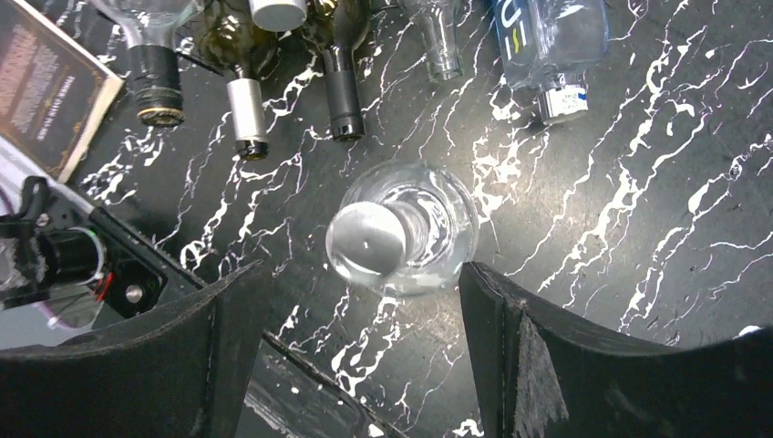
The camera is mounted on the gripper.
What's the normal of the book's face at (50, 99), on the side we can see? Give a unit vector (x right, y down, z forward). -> [-0.22, 0.08, -0.97]
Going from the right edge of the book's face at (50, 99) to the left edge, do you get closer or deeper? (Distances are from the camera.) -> deeper
